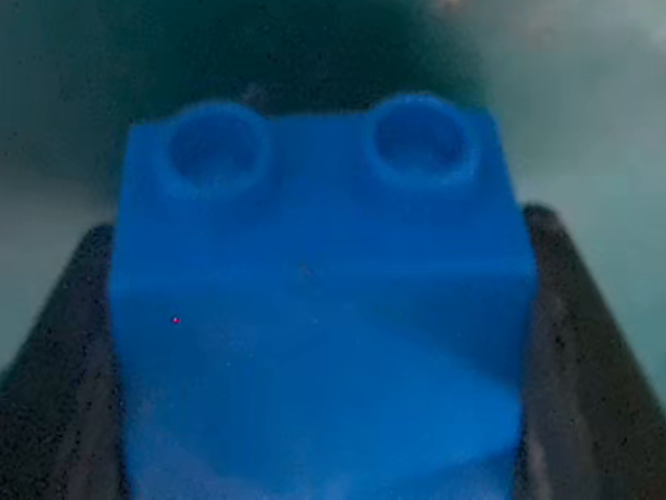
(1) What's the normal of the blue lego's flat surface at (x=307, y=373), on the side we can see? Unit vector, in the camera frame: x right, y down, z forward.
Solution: (0.07, 0.68, -0.73)
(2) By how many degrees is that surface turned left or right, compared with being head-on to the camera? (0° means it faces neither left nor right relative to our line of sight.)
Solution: Right by 4°
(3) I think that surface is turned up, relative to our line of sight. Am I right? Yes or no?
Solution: No
